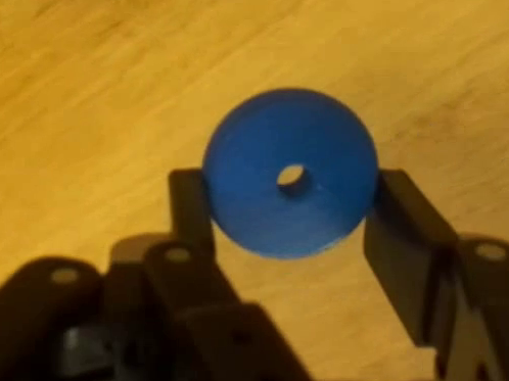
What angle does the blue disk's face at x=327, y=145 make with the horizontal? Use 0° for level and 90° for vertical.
15 deg
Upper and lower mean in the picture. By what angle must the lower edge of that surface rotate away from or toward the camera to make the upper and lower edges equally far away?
turn it toward the camera by 7 deg
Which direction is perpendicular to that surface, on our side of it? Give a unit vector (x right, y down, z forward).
(0.07, 0.17, -0.98)
